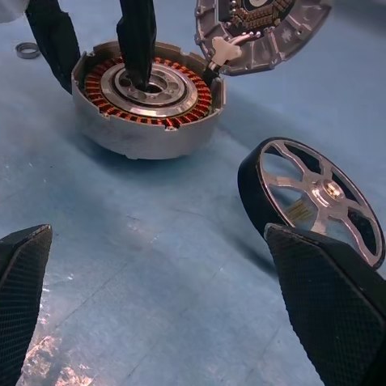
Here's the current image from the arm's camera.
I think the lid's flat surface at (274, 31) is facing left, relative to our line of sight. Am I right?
Yep.
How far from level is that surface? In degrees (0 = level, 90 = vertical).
81 degrees.
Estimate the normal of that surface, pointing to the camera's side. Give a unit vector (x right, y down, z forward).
x=-0.50, y=0.41, z=-0.76
